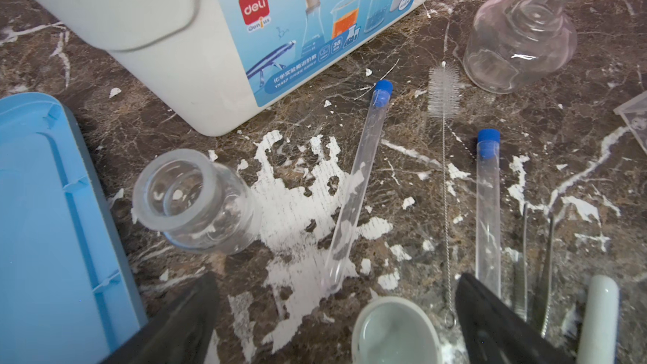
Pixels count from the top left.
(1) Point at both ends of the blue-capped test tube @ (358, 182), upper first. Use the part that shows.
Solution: (385, 79) and (328, 294)
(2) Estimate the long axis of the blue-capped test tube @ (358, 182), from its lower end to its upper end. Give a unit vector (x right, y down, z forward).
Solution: (0.32, -0.91, 0.25)
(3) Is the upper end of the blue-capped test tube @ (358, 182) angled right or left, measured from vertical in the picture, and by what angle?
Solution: 15° right.
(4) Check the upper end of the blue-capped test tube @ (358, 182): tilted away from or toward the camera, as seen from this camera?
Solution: Away from the camera.
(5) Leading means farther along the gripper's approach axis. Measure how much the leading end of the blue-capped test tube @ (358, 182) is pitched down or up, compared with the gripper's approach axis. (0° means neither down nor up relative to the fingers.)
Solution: 40° up.
